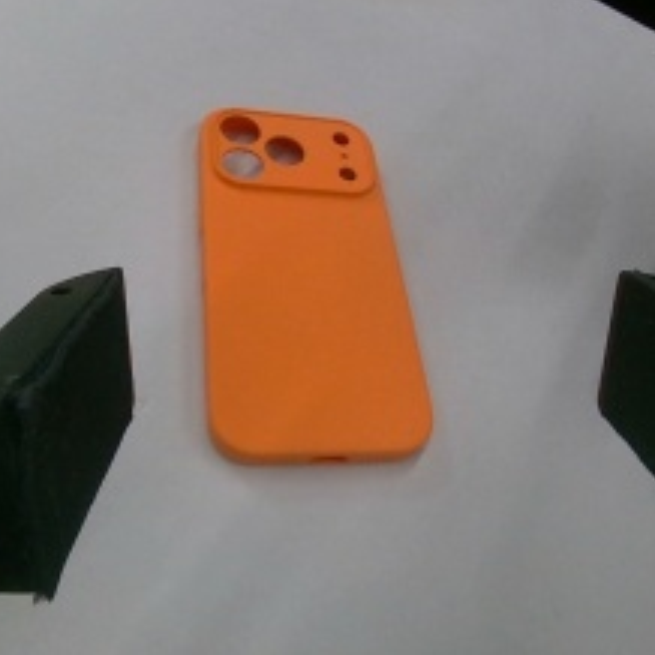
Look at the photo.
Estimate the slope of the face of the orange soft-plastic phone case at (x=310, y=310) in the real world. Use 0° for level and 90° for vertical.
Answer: 0 deg
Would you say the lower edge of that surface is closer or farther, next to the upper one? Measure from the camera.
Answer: Closer
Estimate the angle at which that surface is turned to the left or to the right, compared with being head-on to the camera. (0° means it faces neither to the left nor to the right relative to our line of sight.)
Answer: 16 deg right
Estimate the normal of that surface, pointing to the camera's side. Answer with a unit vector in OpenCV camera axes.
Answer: (0.25, -0.49, -0.83)
